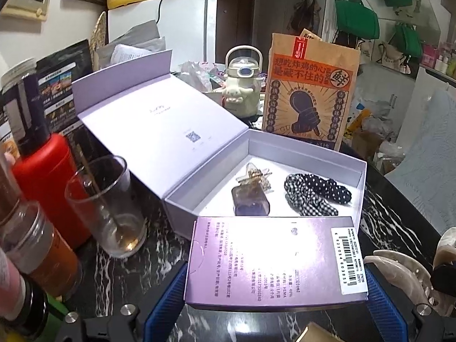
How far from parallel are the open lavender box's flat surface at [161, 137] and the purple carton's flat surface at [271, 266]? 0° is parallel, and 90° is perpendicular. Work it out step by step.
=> Normal (right, down, forward): x=0.33, y=-0.61, z=-0.72
Other normal: x=-0.14, y=-0.68, z=-0.72
Result: 27 degrees.
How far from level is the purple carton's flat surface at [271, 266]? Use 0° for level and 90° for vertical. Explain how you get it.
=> Normal (right, down, forward): x=-0.14, y=-0.68, z=-0.72
Up: x=-0.05, y=-0.82, z=-0.58
Result: 12 degrees.
